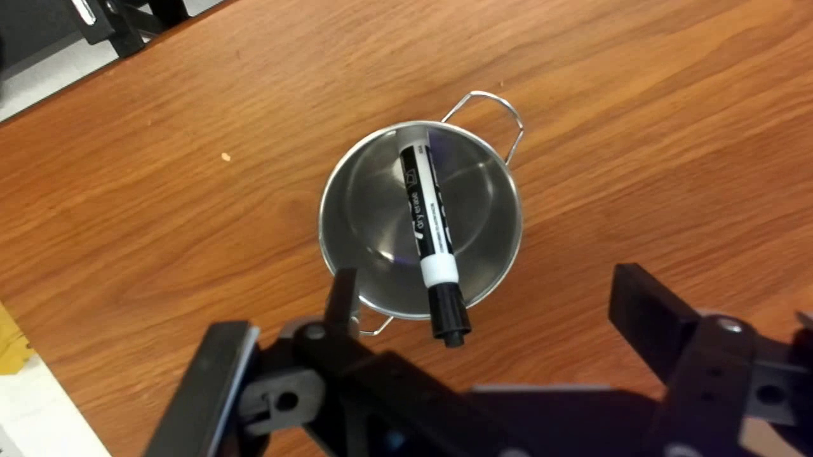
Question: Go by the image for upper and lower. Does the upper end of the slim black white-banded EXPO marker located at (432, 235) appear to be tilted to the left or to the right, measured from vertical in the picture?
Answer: to the left

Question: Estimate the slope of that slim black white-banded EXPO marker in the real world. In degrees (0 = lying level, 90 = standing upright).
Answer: 31 deg

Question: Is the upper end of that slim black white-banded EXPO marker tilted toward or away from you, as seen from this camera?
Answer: away from me

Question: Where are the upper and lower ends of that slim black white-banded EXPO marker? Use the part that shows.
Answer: (408, 126) and (456, 346)

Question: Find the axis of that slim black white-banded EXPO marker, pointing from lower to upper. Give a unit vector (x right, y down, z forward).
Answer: (-0.19, -0.94, 0.27)

